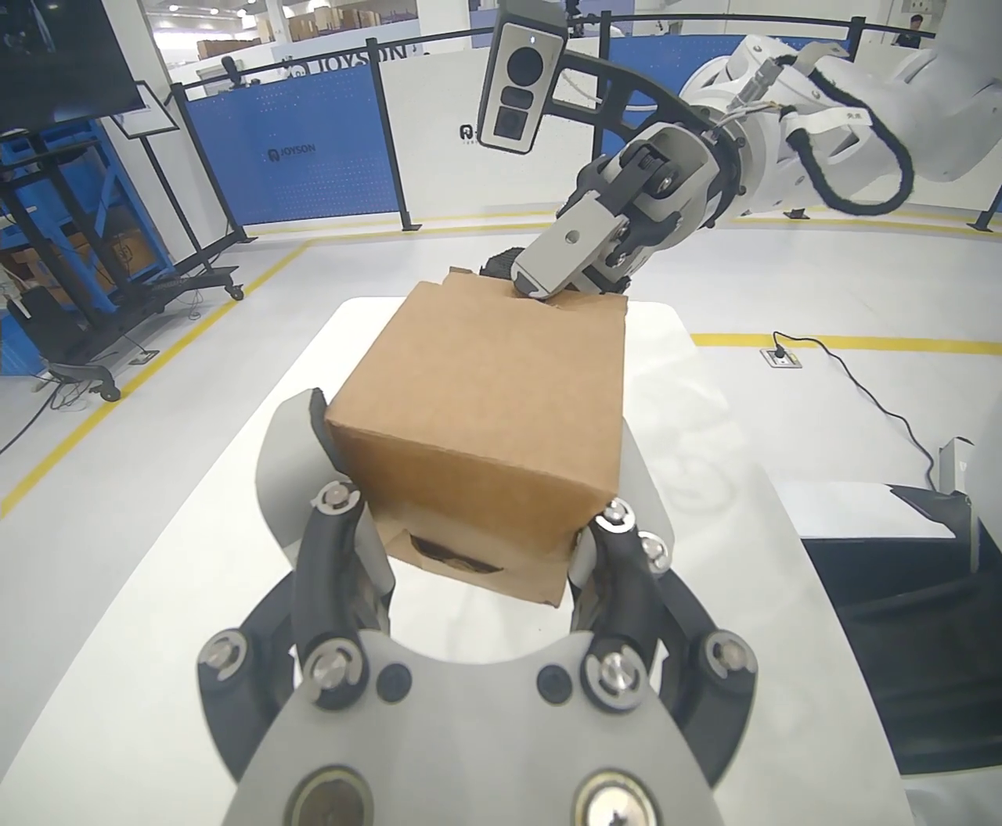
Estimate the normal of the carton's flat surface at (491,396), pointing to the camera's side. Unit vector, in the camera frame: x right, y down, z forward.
(0.10, -0.69, -0.72)
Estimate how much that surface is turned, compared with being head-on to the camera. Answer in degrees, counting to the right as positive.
7
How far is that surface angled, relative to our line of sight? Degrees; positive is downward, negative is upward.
-46
